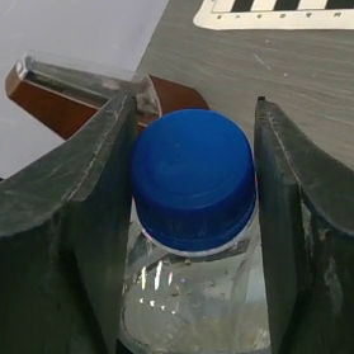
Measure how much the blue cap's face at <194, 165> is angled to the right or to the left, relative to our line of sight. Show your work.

Normal (right, down, forward): x=-0.07, y=-0.42, z=-0.90
Result: to the left by 2°

